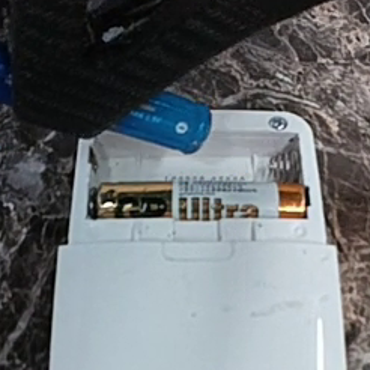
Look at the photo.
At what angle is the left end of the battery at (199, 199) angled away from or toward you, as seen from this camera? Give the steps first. Ends: left (90, 202); right (307, 201)
Axis, right to left (right, down, forward): [-1.00, 0.01, 0.04]
Result: 1 deg away from me
